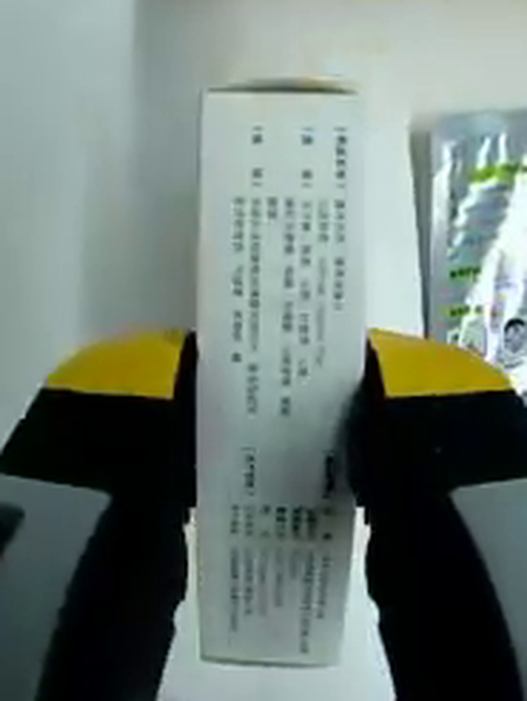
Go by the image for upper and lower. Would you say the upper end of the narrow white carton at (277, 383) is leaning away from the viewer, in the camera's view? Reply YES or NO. NO
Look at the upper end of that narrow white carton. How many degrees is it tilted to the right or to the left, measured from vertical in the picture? right by 1°
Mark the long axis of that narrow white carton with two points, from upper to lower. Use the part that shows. (281, 89) and (268, 666)
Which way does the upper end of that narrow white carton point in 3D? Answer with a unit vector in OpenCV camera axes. x=0.02, y=-0.97, z=-0.22
